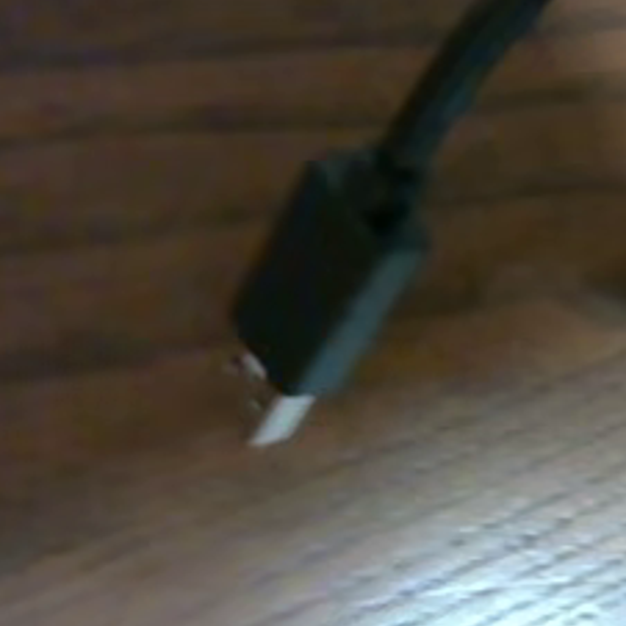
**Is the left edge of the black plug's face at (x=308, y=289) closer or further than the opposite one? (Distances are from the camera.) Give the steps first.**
Normal (right, down, forward): (-0.78, 0.08, -0.63)
Result: further

